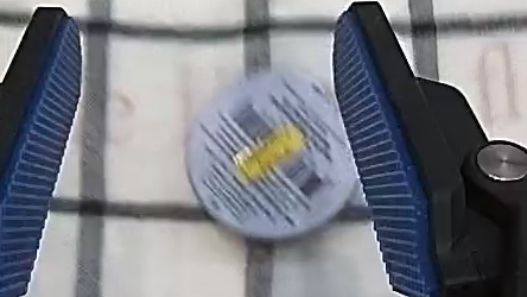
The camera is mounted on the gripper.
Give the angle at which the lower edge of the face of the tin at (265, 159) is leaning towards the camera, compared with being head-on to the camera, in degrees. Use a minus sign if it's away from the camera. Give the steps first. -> Normal (right, down, forward): x=-0.05, y=-0.07, z=-1.00
Result: 3
